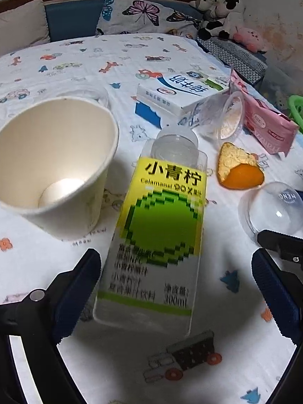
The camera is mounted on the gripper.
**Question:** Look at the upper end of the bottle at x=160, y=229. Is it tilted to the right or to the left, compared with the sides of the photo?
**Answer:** To the right

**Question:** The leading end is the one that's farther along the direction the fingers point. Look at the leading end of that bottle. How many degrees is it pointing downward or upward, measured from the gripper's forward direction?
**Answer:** Upward by 39 degrees

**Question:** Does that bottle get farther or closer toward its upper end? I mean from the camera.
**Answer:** Farther

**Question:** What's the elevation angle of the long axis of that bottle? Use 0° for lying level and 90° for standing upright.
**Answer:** 0 degrees

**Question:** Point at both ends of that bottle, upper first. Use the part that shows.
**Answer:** x=182, y=126 and x=140, y=332

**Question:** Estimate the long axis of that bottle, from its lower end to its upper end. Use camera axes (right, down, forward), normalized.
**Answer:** [0.21, -0.82, 0.53]

